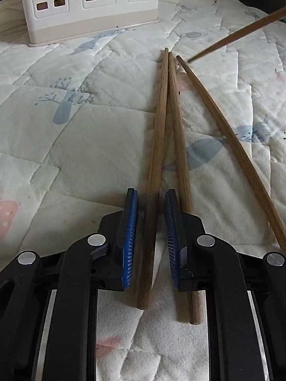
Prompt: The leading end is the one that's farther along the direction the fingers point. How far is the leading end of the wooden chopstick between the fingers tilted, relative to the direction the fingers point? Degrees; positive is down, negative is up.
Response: -35

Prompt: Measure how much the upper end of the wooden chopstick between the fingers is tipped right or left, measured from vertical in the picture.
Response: Right by 5 degrees.

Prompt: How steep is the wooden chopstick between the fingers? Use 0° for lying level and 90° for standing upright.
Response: 1 degree.

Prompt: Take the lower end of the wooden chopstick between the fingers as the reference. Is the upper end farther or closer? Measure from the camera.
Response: Farther.

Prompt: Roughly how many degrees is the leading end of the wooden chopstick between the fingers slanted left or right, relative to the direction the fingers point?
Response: Right by 6 degrees.

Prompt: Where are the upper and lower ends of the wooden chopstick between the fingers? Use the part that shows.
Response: (x=166, y=48) and (x=142, y=309)

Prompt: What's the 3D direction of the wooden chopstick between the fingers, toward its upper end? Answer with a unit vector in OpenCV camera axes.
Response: x=0.11, y=-0.89, z=0.45

